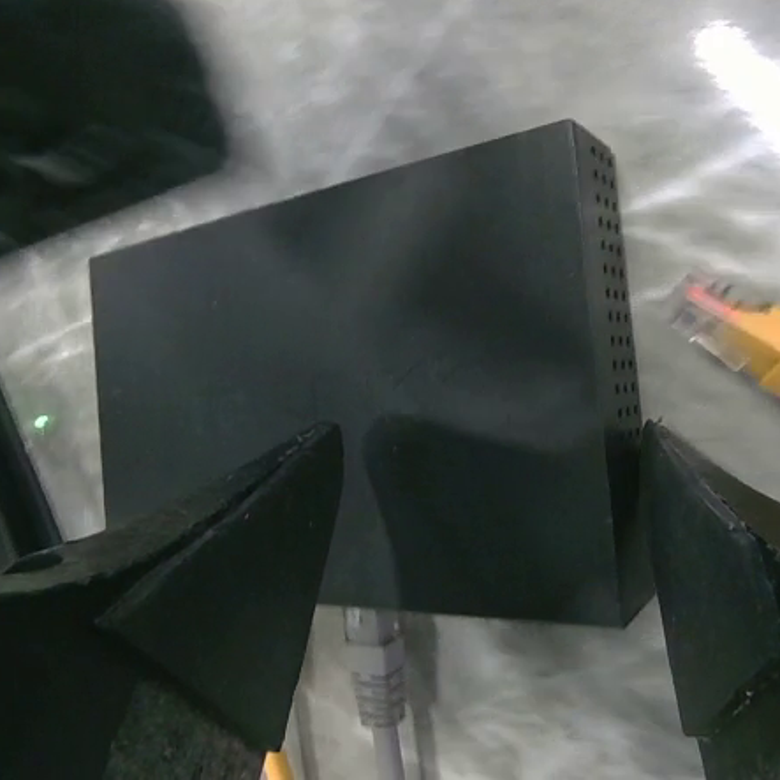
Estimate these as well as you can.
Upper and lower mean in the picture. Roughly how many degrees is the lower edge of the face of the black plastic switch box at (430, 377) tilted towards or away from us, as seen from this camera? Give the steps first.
Normal (right, down, forward): [-0.59, 0.06, -0.81]
Result: Away from us by 3 degrees.

